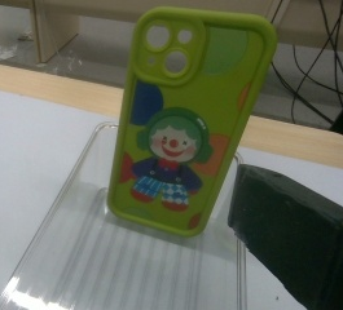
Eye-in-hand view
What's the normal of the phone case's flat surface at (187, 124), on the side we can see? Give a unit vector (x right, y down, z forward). x=-0.07, y=0.43, z=-0.90
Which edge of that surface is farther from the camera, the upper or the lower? Lower.
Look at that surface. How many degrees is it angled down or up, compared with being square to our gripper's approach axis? Down by 10 degrees.
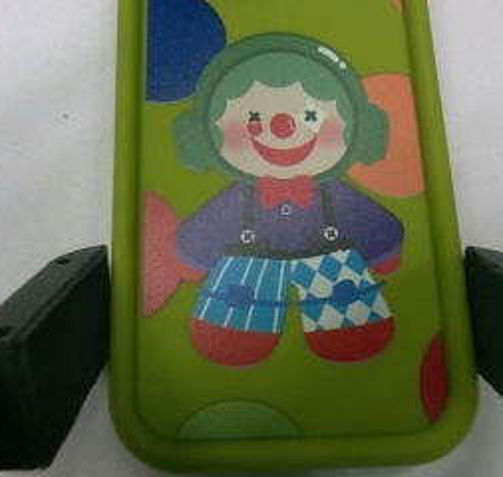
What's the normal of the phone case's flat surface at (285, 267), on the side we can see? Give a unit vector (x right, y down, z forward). x=0.00, y=-0.13, z=-0.99
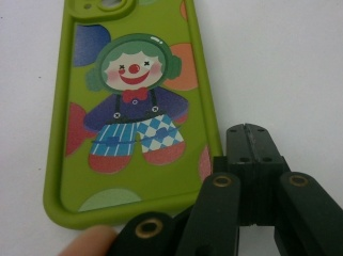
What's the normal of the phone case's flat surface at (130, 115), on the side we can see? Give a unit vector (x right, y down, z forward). x=-0.24, y=-0.36, z=-0.90
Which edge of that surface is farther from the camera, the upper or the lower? Upper.
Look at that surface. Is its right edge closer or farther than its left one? Closer.
